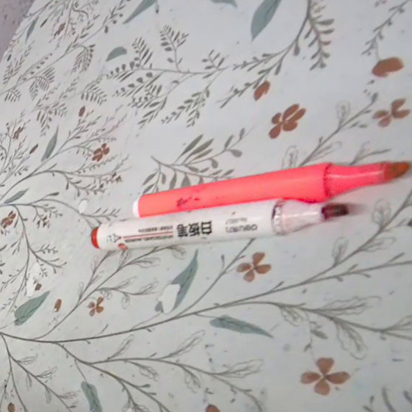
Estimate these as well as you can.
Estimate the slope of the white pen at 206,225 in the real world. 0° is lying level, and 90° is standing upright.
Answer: 1 degree.
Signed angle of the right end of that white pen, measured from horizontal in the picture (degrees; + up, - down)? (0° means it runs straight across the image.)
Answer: 6
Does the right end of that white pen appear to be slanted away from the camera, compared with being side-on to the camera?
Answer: No.
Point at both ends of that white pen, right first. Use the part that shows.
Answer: 347,211 and 91,237
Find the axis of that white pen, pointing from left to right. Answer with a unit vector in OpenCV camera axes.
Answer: x=0.86, y=-0.06, z=-0.50
